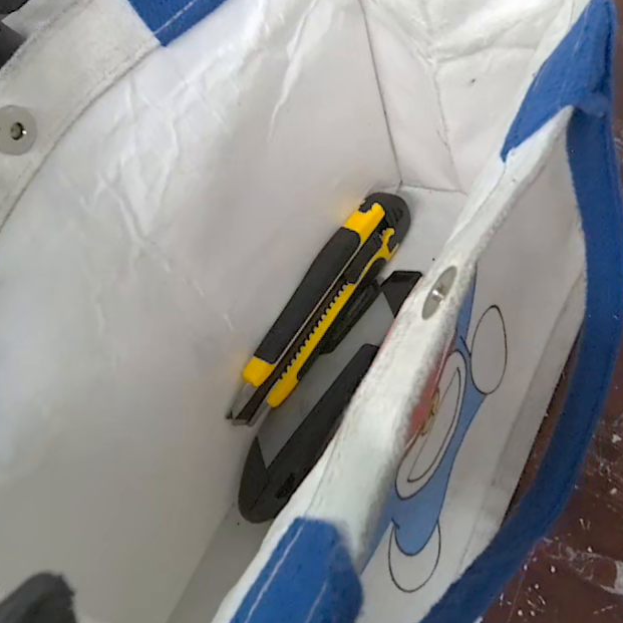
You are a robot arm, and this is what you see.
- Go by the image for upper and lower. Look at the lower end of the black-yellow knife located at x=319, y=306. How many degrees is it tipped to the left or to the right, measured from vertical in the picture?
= To the left by 36°
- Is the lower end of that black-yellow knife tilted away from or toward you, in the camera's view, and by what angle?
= Toward me by 20°
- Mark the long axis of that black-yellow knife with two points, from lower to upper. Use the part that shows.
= x=235, y=423 and x=398, y=196
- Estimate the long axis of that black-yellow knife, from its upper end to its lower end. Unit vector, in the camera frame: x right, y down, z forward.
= x=-0.58, y=0.75, z=-0.31
